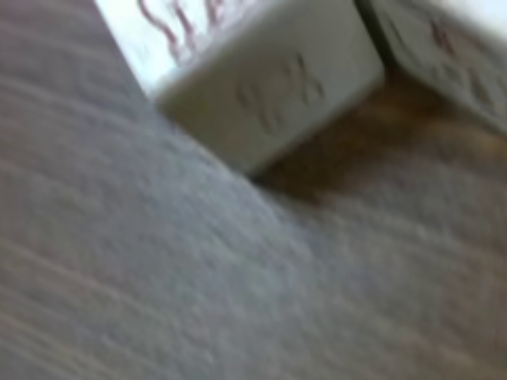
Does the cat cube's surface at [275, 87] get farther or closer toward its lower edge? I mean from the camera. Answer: farther
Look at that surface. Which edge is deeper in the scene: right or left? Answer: right
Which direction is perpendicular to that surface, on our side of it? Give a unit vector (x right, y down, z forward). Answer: (0.43, 0.76, -0.50)
